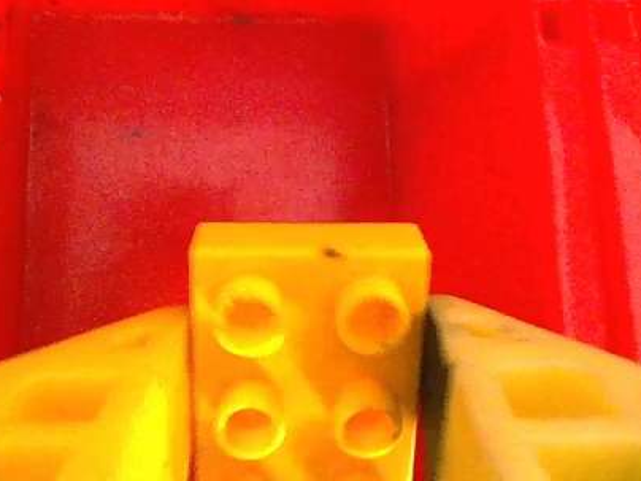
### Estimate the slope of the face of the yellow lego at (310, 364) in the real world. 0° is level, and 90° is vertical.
22 degrees

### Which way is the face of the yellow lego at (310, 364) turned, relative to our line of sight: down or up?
Down

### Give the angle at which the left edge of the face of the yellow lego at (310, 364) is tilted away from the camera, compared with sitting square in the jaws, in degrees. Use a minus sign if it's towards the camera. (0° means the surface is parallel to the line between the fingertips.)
-3

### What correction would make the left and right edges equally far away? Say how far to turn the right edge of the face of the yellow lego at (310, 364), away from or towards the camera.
Turn it towards the camera by 3 degrees

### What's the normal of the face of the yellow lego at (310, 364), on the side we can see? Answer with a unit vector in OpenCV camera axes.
(0.05, 0.37, -0.93)

